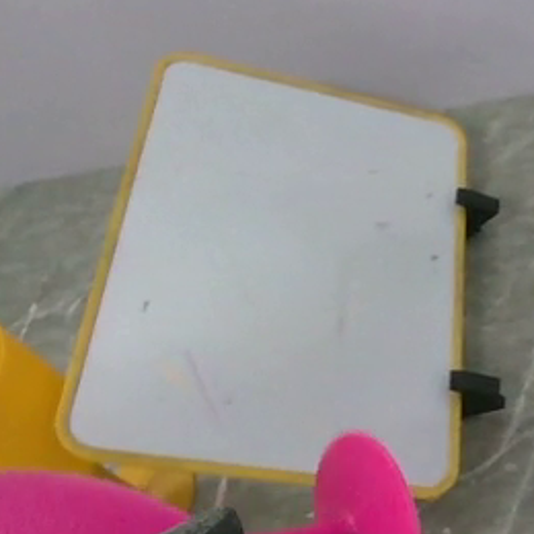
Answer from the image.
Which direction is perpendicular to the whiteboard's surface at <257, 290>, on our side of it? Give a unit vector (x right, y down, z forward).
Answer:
x=0.08, y=-0.60, z=-0.80
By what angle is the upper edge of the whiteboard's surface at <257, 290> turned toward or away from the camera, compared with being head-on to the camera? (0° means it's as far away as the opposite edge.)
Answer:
Away from the camera by 35°.
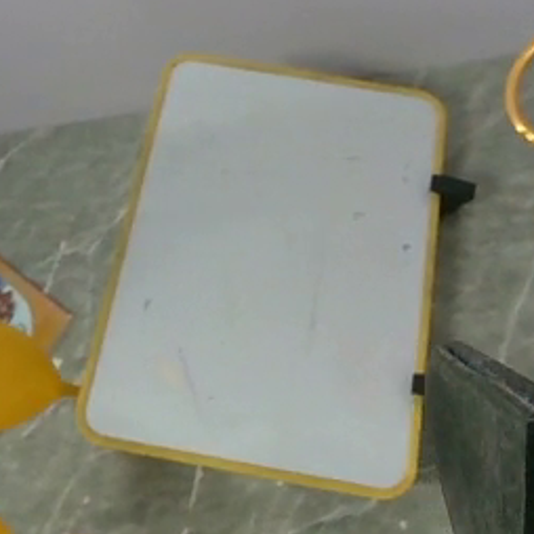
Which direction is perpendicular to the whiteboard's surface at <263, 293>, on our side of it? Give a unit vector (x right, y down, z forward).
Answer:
x=0.08, y=-0.40, z=-0.91
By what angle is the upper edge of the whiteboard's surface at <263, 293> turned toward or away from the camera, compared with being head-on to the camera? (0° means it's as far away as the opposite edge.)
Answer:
Away from the camera by 22°.
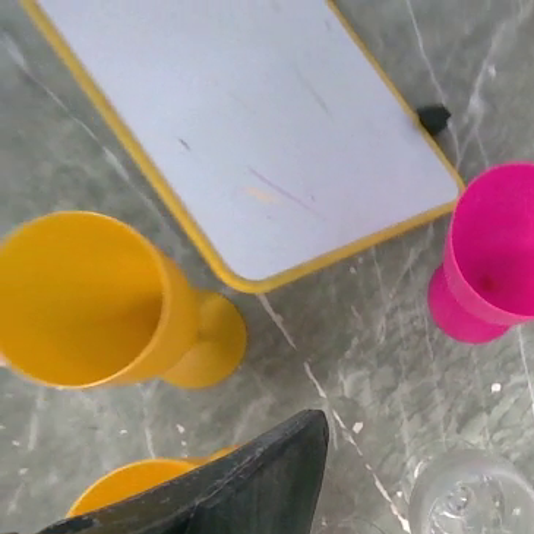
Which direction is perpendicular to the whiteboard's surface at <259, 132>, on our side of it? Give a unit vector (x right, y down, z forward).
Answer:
x=0.30, y=-0.51, z=-0.81
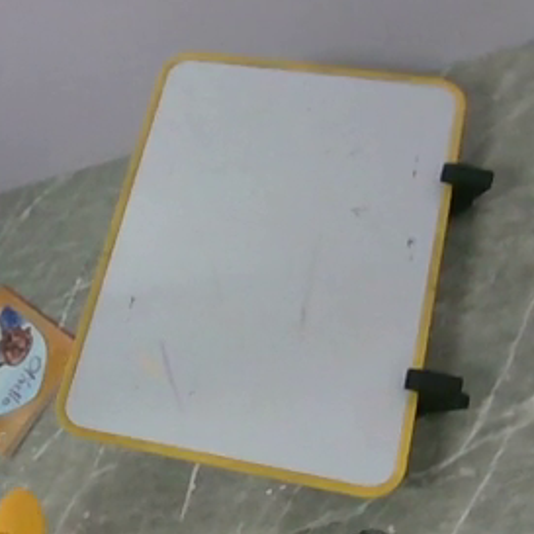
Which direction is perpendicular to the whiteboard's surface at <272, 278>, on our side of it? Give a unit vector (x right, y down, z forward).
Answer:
x=0.01, y=-0.52, z=-0.85
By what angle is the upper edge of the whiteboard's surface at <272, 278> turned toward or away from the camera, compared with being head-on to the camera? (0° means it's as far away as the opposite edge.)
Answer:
Away from the camera by 31°.
